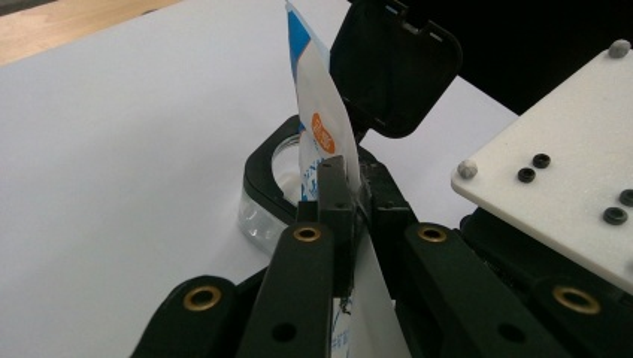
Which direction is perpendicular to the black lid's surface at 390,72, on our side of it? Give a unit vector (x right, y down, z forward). [-0.48, 0.50, -0.72]
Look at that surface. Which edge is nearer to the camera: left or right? right
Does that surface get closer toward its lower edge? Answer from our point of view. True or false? false
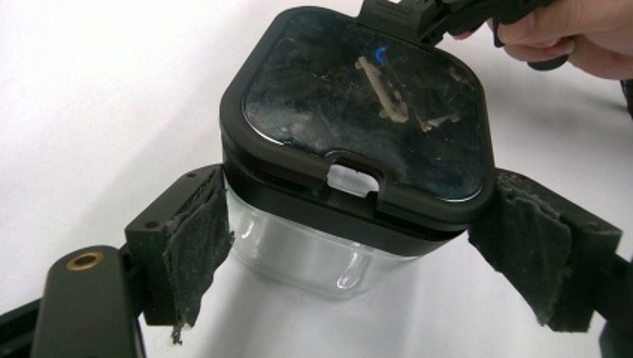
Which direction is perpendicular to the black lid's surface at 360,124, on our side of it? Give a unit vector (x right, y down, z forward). [0.16, -0.51, -0.84]
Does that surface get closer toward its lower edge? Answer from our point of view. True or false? true
